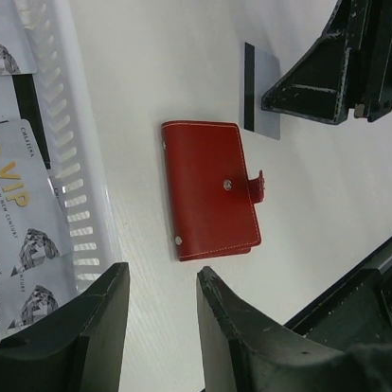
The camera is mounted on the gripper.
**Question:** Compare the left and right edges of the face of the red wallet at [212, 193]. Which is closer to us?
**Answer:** The left edge.

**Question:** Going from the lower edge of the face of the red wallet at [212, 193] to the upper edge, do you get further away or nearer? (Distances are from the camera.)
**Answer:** Further away.

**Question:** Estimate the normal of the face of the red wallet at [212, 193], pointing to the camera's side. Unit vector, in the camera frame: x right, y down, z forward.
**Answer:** [0.59, -0.17, -0.79]

